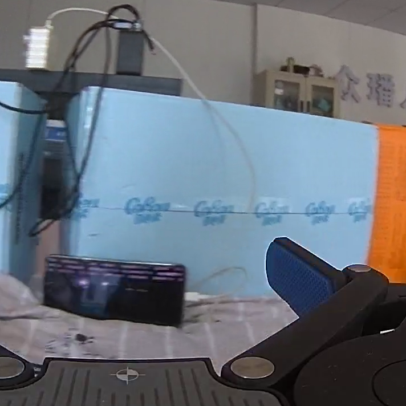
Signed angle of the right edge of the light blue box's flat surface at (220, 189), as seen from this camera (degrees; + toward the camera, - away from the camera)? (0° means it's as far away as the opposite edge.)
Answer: -27
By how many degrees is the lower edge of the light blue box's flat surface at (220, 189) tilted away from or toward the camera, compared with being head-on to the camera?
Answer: 4 degrees away
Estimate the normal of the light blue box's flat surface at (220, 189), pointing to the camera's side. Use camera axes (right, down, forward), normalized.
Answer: (0.41, 0.10, -0.90)
